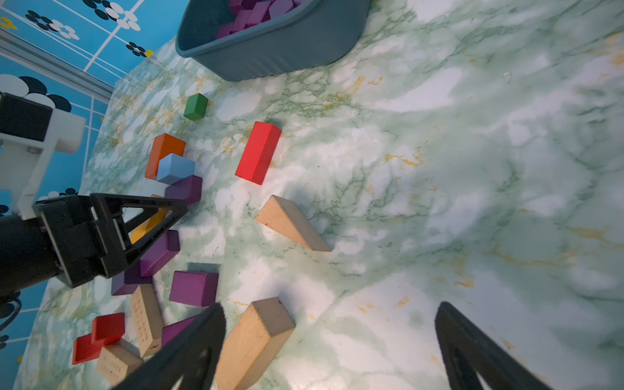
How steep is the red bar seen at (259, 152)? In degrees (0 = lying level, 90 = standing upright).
1 degree
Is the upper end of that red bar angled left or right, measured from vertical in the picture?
Right
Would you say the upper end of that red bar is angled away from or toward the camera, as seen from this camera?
Away
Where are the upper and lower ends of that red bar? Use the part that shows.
(270, 122) and (249, 181)
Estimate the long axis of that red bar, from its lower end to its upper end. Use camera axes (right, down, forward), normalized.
[0.33, -0.94, 0.08]
